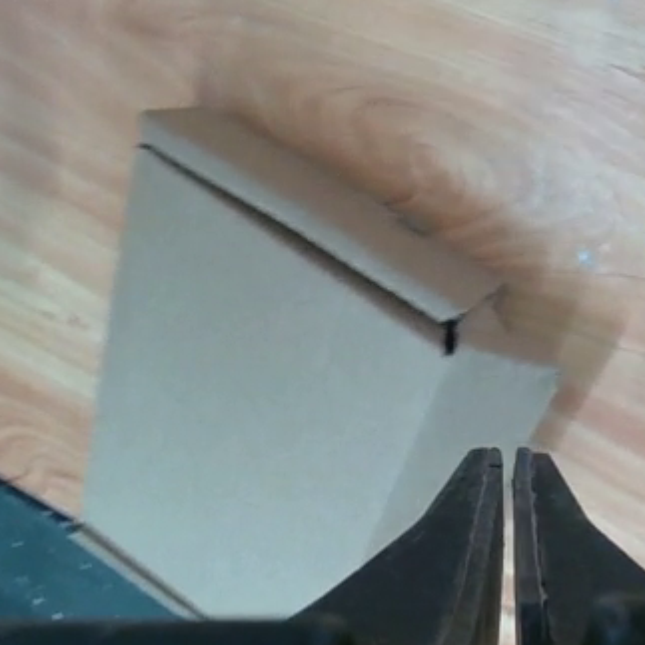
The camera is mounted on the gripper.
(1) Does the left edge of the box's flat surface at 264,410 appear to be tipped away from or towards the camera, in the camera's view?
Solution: away
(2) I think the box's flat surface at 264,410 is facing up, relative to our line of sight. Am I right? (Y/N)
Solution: N
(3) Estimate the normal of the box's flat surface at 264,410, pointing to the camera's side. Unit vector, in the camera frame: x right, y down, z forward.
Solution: [-0.57, 0.34, -0.75]
